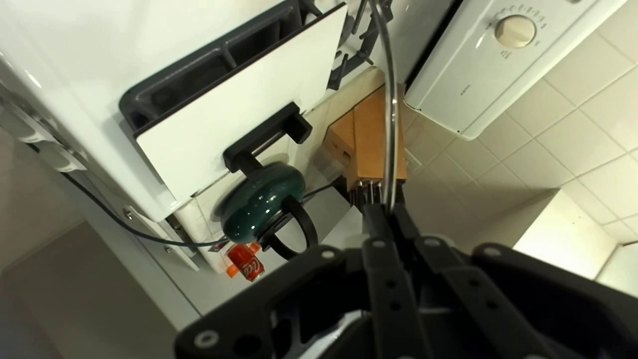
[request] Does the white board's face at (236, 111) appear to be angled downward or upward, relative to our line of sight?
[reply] downward
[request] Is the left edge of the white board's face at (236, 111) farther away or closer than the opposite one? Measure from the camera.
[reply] closer
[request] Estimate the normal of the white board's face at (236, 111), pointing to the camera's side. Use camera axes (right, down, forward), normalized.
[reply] (0.68, 0.71, -0.18)
